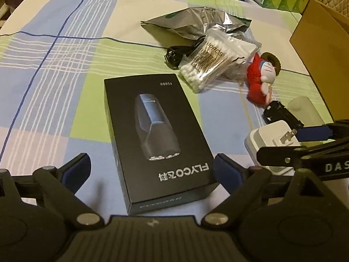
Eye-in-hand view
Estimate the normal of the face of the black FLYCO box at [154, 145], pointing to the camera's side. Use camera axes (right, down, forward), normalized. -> (0.24, -0.52, -0.82)
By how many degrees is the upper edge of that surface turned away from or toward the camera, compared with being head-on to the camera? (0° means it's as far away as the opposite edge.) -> 28° away
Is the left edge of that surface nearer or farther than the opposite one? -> Nearer
